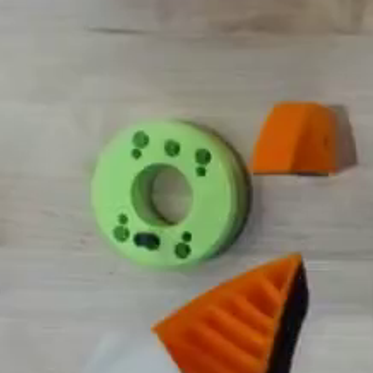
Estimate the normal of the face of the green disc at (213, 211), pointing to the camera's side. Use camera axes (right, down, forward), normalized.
(-0.44, 0.01, -0.90)
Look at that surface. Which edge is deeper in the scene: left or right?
left
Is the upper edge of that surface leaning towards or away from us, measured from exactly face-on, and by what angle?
towards by 3°
